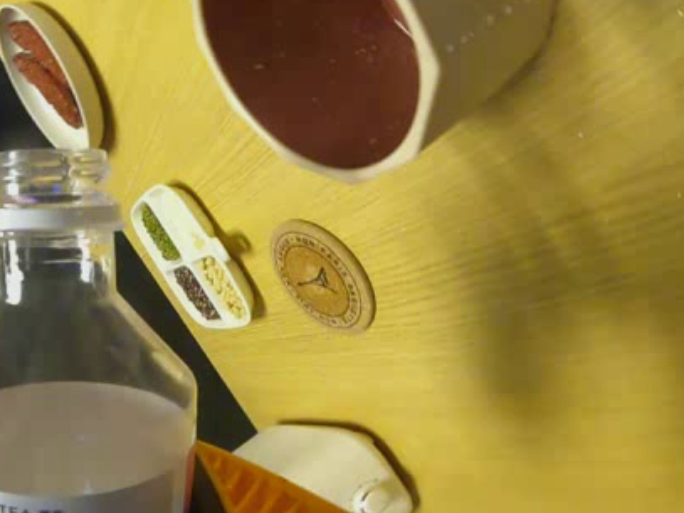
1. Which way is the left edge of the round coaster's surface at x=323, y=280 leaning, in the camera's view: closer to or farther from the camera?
Farther.
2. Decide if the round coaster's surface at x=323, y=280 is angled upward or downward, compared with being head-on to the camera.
Down.
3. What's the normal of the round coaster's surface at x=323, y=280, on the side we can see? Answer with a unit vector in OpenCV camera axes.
[-0.70, 0.45, -0.56]
